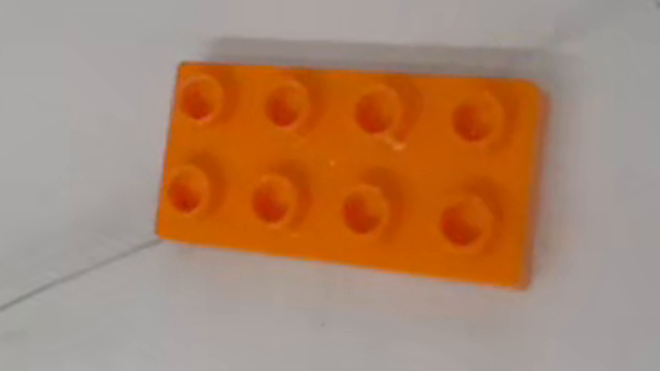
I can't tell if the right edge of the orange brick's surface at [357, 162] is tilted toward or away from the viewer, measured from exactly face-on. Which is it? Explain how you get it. Normal (right, down, forward): (-0.28, -0.16, -0.94)
Result: toward
